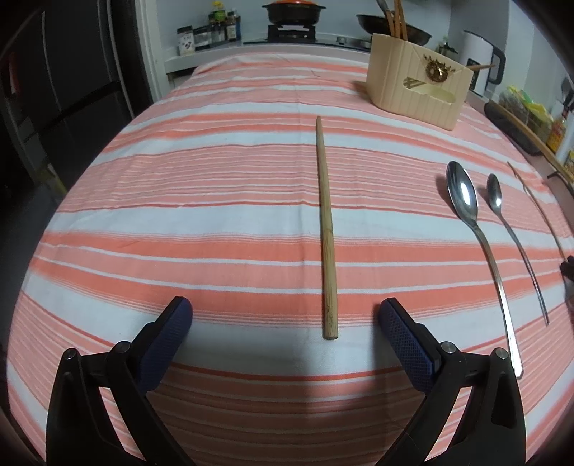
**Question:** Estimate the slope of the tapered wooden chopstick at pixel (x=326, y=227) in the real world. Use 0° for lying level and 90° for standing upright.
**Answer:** 0°

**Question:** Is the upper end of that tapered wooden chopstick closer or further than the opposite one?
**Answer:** further

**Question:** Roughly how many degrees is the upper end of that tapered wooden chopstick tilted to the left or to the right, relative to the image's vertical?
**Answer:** 3° left

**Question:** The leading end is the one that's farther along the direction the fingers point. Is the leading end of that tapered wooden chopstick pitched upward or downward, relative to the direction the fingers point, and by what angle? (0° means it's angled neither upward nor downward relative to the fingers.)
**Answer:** 39° up

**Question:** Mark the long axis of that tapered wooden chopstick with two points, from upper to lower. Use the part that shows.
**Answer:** (x=316, y=116) and (x=329, y=339)

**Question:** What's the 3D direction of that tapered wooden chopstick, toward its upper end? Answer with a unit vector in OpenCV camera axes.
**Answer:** (0.06, -0.80, 0.59)

